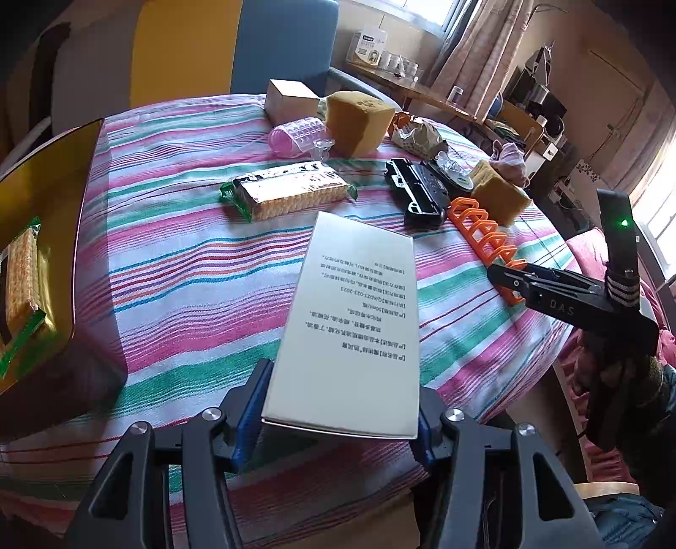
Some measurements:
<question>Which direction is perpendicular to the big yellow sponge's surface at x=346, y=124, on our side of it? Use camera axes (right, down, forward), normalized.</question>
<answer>x=-0.58, y=0.56, z=-0.59</answer>
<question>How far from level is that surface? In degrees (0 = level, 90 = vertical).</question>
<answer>88°.</answer>
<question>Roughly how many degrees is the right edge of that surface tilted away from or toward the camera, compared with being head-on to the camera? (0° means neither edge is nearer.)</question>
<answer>Toward by 34°.</answer>
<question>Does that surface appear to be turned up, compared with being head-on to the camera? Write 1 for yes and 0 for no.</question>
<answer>0</answer>
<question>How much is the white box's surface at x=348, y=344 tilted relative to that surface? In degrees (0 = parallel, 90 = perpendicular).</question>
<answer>90°.</answer>
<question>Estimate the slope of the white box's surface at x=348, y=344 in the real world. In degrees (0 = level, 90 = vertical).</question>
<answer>3°.</answer>
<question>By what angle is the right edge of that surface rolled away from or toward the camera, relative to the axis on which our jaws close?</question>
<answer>Away by 10°.</answer>
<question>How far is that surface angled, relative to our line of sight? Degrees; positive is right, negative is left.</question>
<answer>15</answer>
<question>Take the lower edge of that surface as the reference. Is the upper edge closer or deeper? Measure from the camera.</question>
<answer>Deeper.</answer>
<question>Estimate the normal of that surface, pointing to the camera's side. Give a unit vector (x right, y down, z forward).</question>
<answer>x=0.21, y=-0.59, z=-0.78</answer>
